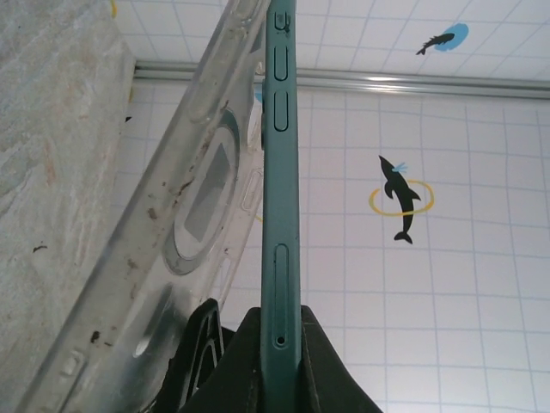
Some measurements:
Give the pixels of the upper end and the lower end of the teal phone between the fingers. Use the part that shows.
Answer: [282, 0] and [280, 412]
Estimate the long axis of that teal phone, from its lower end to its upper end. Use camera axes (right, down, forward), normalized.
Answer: x=0.01, y=-0.96, z=0.29
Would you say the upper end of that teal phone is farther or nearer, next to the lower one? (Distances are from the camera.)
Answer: Farther.
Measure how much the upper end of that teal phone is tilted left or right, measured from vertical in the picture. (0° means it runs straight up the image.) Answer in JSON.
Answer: {"direction": "none", "degrees": 0}
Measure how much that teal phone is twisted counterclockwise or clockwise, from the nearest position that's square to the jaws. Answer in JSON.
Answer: {"direction": "clockwise", "degrees": 1}
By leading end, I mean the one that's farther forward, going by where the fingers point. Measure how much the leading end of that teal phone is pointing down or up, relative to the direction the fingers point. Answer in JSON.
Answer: {"direction": "up", "degrees": 46}
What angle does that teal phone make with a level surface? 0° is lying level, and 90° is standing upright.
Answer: 2°.
